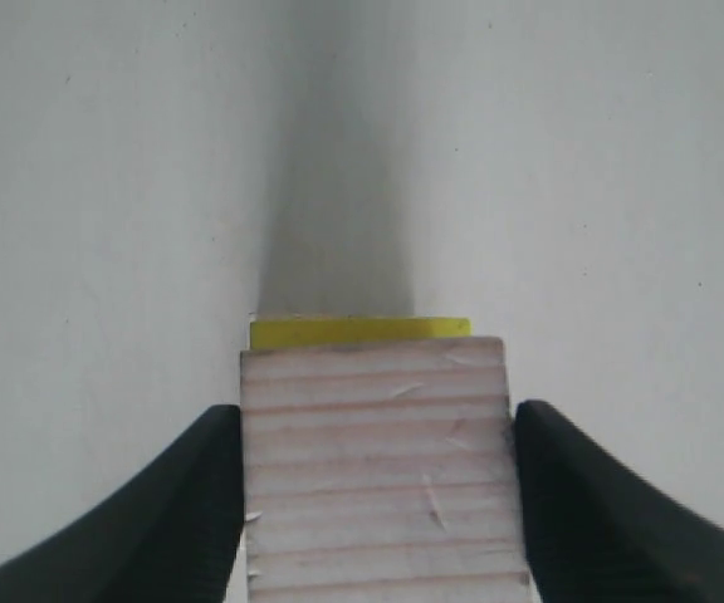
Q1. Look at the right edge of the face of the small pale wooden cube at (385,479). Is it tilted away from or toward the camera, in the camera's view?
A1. away from the camera

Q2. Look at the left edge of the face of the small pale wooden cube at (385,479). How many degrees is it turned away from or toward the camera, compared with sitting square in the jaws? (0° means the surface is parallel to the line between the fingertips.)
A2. 6 degrees toward the camera

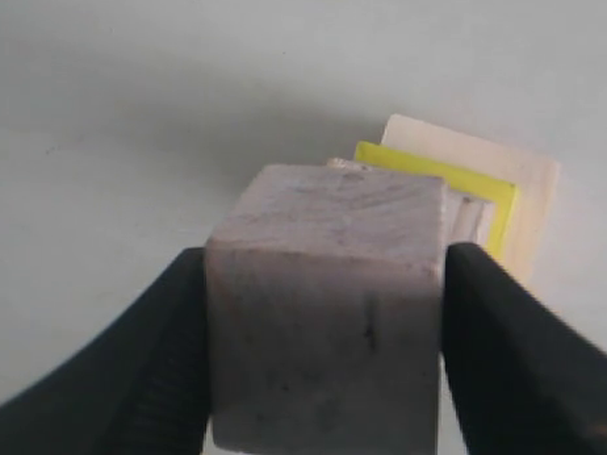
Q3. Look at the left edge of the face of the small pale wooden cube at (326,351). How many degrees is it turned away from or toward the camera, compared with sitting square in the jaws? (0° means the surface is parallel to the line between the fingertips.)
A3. 12 degrees away from the camera

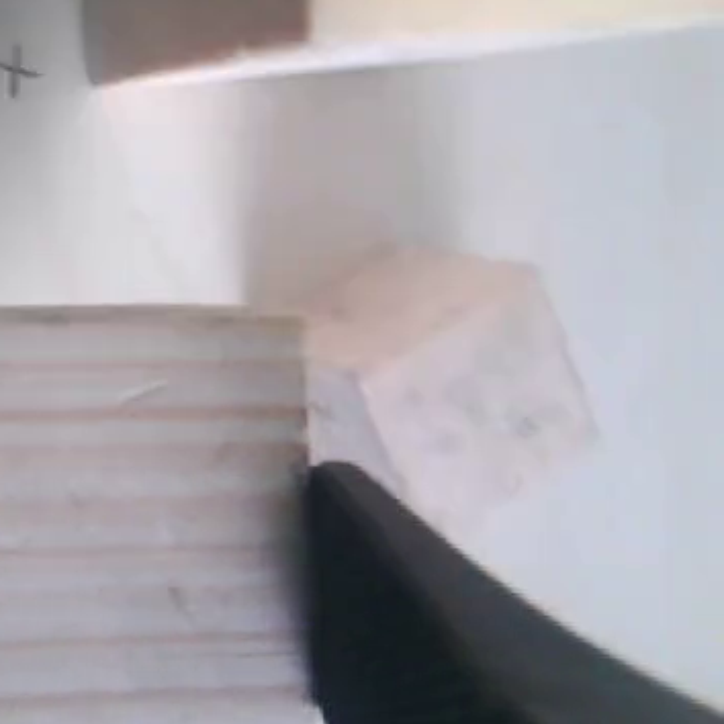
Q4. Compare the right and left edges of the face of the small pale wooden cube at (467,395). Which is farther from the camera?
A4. the right edge

